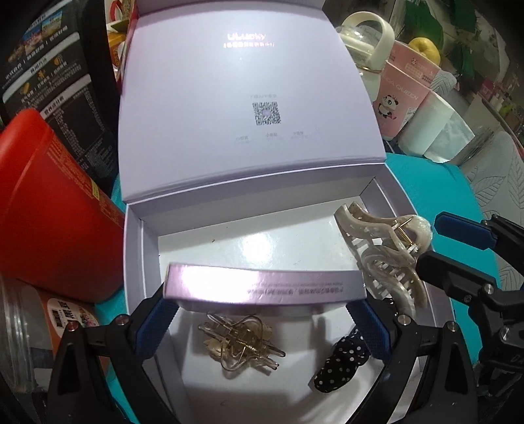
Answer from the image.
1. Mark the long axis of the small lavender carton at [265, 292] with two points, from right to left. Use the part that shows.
[365, 289] and [164, 283]
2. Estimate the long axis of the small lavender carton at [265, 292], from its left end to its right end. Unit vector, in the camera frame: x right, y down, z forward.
[0.99, 0.10, 0.14]
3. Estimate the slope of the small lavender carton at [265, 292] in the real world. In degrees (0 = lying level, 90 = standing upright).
5°.
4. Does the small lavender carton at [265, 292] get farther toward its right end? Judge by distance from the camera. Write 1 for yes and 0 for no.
1
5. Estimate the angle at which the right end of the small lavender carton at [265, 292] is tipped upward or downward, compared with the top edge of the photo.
2° downward.
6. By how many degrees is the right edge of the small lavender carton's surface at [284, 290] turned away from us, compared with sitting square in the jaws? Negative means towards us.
10
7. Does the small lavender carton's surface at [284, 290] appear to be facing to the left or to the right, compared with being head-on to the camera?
To the right.
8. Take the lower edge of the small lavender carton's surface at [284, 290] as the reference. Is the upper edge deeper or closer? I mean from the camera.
Deeper.
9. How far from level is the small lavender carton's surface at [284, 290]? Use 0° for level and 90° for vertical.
7°.
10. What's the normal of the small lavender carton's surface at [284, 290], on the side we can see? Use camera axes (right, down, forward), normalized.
[0.19, -0.53, -0.83]
